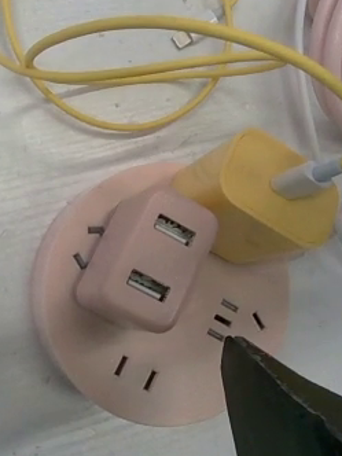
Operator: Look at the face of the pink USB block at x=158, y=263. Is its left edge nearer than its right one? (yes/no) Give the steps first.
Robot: Normal (right, down, forward): (0.31, -0.10, -0.94)
Result: Yes.
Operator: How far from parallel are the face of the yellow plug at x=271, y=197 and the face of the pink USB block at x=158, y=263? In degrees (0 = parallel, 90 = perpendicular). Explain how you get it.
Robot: Normal (right, down, forward): (0.38, -0.14, -0.91)
Other normal: (0.31, -0.10, -0.94)
Result: 5°.
